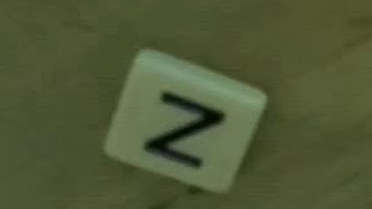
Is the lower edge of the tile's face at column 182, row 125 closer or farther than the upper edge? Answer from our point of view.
farther
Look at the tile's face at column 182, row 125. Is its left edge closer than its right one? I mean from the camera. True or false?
false
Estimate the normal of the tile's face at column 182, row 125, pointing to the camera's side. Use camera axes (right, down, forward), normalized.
(-0.28, 0.46, -0.84)
